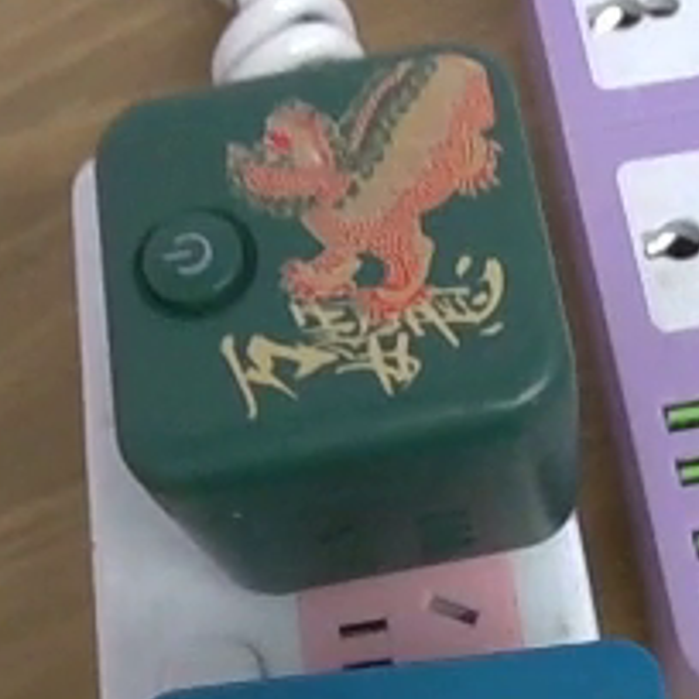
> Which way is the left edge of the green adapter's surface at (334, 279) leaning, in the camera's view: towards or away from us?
Away
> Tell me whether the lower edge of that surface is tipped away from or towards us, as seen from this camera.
Towards
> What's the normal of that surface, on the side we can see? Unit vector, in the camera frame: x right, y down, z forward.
x=-0.15, y=-0.40, z=-0.91
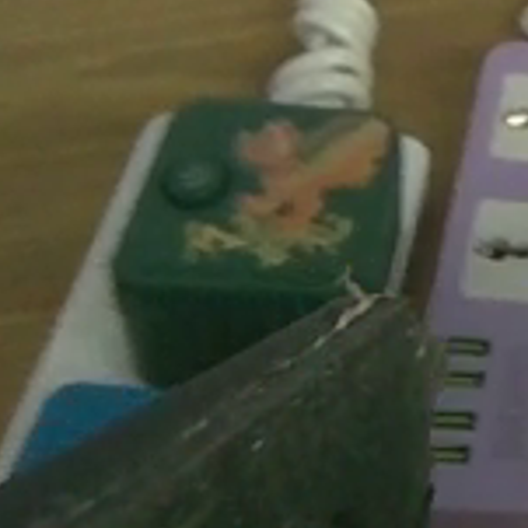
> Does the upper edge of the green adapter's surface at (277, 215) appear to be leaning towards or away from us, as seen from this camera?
Away
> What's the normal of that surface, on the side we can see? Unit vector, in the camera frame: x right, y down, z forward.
x=-0.08, y=-0.49, z=-0.87
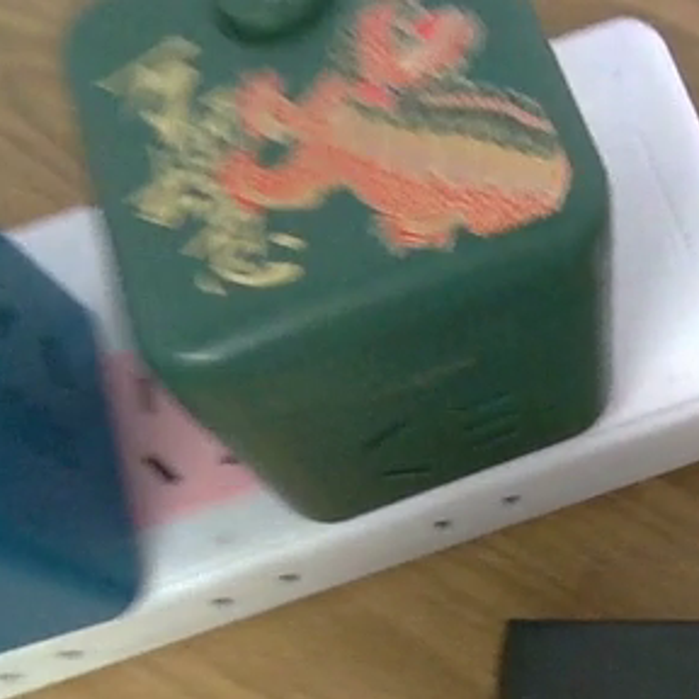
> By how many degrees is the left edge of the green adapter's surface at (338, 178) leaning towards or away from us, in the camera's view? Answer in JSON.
{"direction": "away", "degrees": 17}
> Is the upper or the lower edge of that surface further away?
Upper
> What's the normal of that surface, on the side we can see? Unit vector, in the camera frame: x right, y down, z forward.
x=-0.25, y=-0.43, z=-0.87
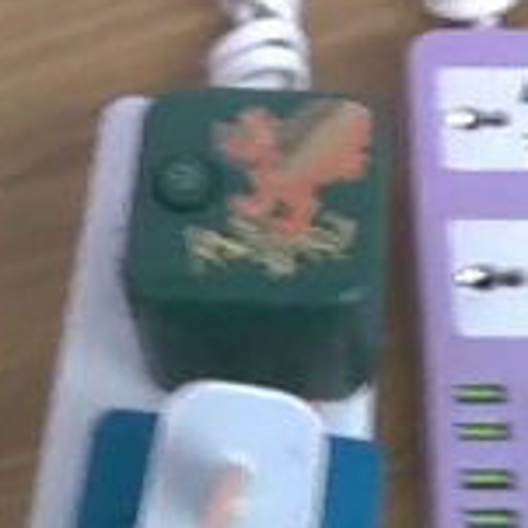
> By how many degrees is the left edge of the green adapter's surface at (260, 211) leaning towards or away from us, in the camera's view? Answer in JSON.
{"direction": "away", "degrees": 3}
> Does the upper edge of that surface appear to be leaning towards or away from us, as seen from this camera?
Away
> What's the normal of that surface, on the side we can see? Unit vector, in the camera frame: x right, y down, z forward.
x=-0.04, y=-0.43, z=-0.90
